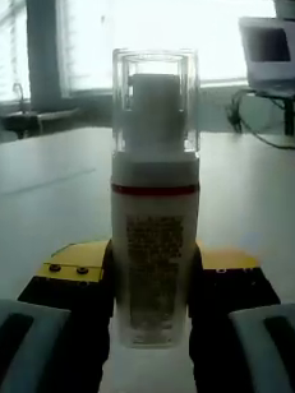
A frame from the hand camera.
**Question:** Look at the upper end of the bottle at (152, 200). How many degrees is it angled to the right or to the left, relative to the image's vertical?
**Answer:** To the right by 1 degree.

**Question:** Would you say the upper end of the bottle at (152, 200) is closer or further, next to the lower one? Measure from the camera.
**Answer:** Closer.

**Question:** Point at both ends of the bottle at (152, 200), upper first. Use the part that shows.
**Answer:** (154, 49) and (148, 347)

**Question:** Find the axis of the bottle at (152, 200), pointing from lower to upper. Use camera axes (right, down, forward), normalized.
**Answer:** [0.01, -0.96, -0.29]

